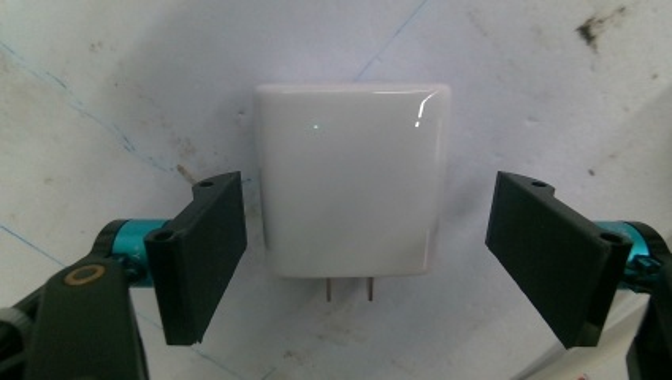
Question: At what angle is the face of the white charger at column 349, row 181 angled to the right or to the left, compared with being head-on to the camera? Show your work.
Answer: Normal (right, down, forward): x=0.00, y=0.29, z=-0.96
Result: to the right by 2 deg

